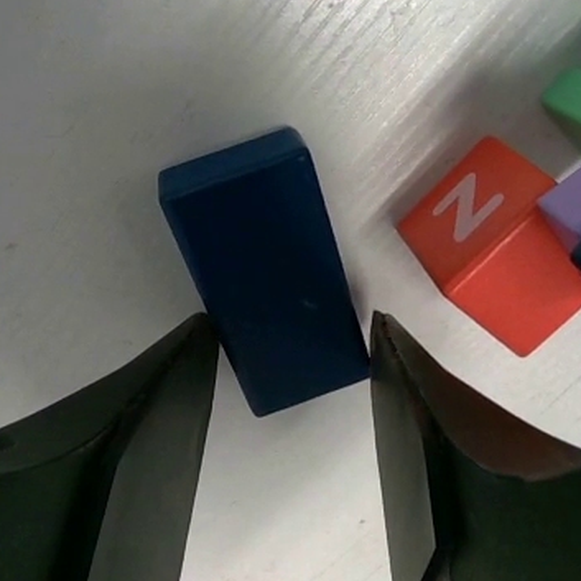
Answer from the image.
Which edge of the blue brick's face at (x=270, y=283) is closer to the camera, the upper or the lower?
The upper edge

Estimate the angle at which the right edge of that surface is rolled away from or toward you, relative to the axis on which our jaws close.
11 degrees away from me

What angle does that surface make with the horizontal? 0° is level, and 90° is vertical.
2 degrees

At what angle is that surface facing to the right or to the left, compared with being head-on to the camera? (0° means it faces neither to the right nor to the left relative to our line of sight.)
8 degrees to the right

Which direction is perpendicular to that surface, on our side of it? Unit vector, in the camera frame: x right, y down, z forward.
x=0.14, y=0.53, z=-0.84

